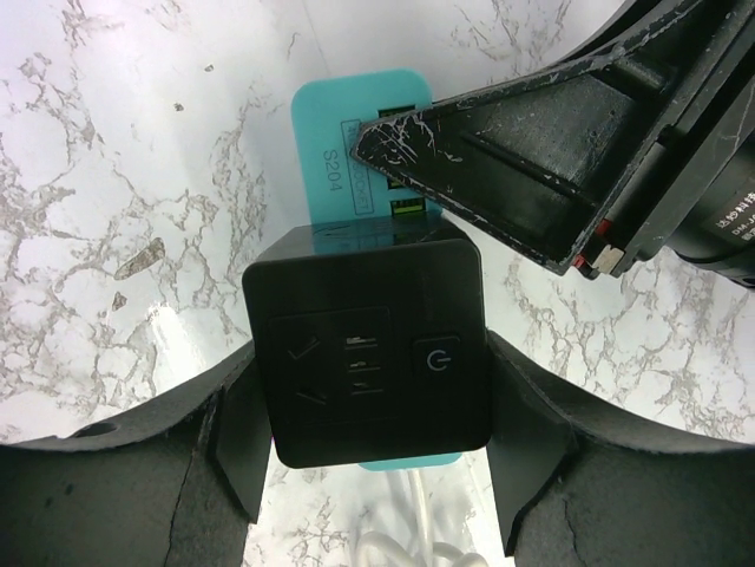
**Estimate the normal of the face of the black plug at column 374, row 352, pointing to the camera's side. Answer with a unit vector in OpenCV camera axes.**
[0.02, 0.22, -0.98]

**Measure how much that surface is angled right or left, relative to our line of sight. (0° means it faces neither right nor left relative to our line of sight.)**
right by 1°

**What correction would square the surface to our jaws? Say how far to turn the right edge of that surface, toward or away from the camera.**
turn it toward the camera by 2°

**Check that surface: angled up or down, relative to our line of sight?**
down

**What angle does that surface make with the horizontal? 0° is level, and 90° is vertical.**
14°

